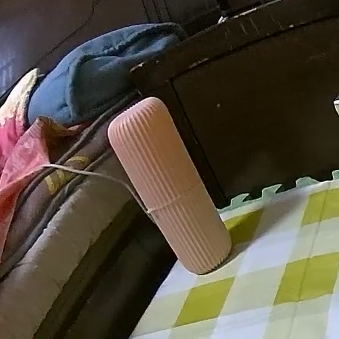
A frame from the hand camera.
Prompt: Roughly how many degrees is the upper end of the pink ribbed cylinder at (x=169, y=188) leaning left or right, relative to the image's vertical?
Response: 28 degrees left

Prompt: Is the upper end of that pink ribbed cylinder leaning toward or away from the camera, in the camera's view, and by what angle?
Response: 19 degrees toward

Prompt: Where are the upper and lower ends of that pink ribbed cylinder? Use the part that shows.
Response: (x=128, y=108) and (x=215, y=268)

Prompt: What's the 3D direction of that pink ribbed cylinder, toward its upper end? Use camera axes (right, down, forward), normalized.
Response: (-0.48, -0.83, -0.28)

